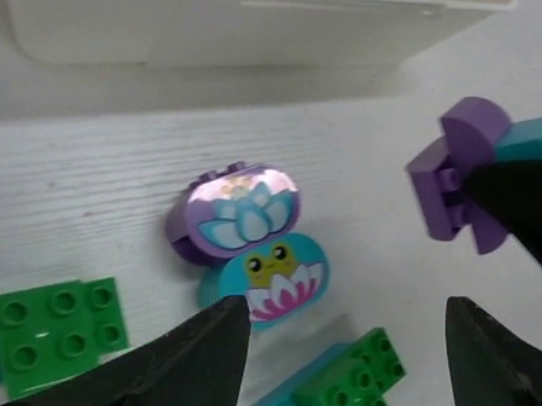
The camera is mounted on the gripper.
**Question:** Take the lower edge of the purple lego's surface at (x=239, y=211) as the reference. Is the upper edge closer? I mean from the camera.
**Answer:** No

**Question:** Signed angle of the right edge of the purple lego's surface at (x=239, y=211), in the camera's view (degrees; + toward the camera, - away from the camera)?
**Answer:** -22

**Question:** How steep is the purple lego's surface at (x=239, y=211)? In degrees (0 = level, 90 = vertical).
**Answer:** 1°

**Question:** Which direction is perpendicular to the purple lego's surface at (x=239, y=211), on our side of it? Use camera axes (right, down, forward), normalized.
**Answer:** (0.42, -0.24, -0.88)

